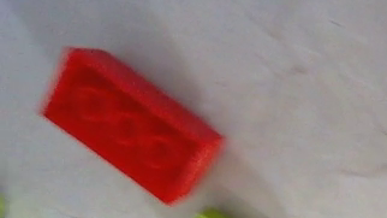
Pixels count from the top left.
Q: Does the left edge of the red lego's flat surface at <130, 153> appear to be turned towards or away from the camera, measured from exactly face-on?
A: Away
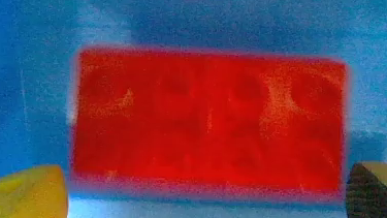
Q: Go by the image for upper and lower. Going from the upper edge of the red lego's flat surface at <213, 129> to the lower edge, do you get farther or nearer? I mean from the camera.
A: Farther
